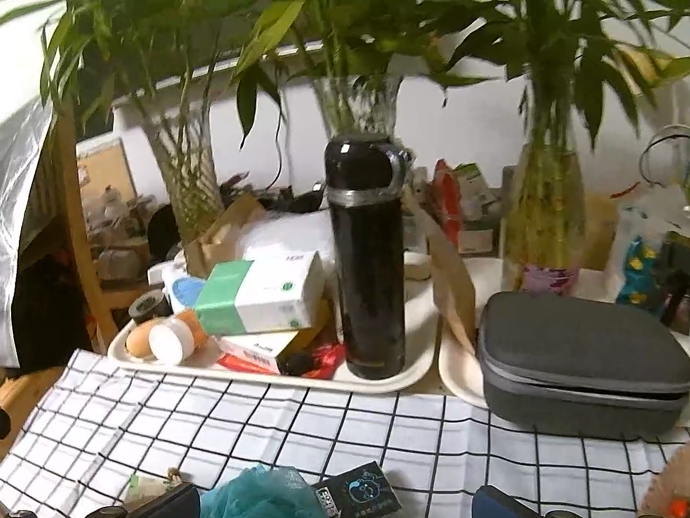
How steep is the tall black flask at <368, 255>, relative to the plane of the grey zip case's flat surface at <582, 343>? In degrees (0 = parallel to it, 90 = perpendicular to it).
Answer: 84°
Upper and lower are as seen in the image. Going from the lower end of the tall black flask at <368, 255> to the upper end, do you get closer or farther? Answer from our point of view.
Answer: Closer
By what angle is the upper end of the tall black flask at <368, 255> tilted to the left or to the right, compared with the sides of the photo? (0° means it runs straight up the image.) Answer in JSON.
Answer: {"direction": "left", "degrees": 4}
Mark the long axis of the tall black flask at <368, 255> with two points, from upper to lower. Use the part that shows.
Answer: <358, 133> and <375, 379>
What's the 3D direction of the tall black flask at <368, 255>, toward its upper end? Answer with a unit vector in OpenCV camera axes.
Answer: x=-0.09, y=-0.89, z=-0.45
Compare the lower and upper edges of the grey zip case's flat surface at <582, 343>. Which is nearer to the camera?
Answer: Lower
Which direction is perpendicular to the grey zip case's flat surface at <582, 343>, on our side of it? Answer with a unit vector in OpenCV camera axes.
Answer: x=-0.16, y=-0.92, z=-0.36
